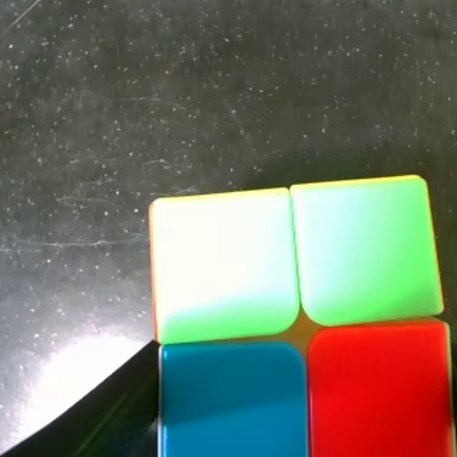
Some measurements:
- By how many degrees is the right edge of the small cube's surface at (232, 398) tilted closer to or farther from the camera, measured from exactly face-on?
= 6° closer
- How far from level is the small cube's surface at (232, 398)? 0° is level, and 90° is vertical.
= 2°
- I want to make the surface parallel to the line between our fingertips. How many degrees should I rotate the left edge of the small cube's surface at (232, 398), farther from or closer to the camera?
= turn it 3° farther from the camera
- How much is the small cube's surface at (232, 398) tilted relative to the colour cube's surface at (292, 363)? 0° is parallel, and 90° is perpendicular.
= 3°
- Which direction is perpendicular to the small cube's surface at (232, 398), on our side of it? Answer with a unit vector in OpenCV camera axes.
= [-0.12, -0.06, -0.99]
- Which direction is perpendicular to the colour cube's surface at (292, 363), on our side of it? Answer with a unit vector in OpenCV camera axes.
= [-0.10, -0.11, -0.99]
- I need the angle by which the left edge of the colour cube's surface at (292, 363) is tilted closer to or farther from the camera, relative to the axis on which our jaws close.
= 4° closer
